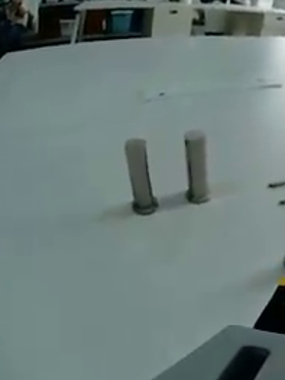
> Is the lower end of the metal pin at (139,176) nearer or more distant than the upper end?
more distant
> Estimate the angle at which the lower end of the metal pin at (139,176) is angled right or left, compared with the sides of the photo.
right by 10°
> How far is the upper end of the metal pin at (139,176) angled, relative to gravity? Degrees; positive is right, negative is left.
-1
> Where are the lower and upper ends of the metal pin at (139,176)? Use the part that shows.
(147,214) and (134,138)
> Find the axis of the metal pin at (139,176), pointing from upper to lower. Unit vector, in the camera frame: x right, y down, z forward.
x=0.15, y=0.82, z=0.55
